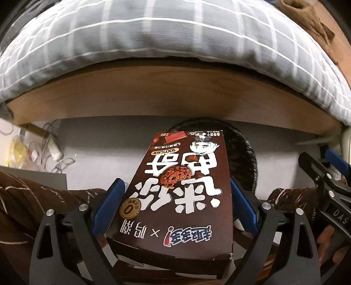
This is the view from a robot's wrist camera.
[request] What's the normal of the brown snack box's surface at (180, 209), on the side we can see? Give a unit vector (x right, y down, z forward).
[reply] x=-0.18, y=-0.84, z=-0.52
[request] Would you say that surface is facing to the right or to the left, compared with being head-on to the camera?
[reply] to the left
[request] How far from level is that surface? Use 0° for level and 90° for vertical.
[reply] 47 degrees
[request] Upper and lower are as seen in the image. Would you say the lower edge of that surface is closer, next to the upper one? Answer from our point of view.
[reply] yep
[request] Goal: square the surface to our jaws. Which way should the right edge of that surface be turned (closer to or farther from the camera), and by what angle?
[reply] turn it farther from the camera by 11 degrees
